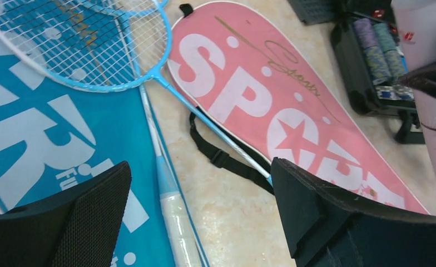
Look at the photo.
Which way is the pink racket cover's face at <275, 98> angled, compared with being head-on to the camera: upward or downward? up
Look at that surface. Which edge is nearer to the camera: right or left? left
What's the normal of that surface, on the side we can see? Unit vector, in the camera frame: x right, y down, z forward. x=0.40, y=-0.31, z=-0.87
